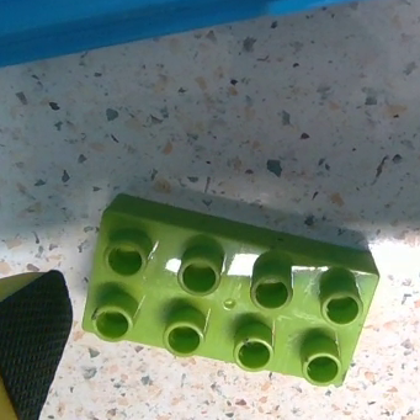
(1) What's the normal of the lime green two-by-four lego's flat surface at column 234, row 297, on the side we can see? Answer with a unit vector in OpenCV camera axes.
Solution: (-0.13, 0.38, -0.92)
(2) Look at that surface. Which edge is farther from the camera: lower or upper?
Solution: The lower edge
